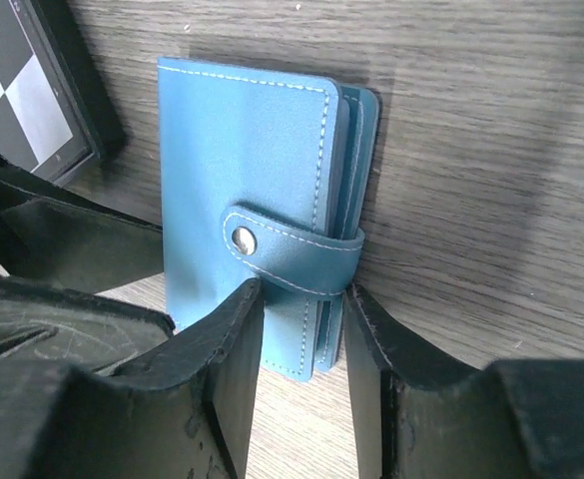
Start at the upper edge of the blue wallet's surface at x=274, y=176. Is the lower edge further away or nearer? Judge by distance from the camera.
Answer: Further away
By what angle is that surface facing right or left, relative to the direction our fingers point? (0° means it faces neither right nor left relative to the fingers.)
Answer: 34 deg left
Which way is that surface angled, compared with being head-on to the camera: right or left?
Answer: Left
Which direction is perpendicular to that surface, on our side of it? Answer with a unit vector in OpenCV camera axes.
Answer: x=-0.54, y=0.32, z=-0.78
